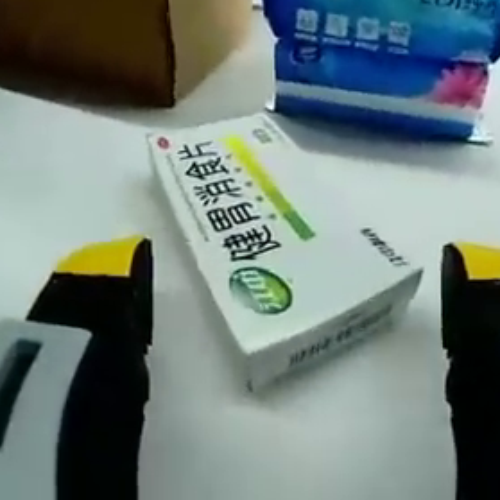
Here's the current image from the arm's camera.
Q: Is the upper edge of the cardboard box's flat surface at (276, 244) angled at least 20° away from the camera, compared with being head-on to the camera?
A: yep
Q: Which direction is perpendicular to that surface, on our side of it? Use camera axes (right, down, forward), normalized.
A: [-0.01, -0.64, -0.77]
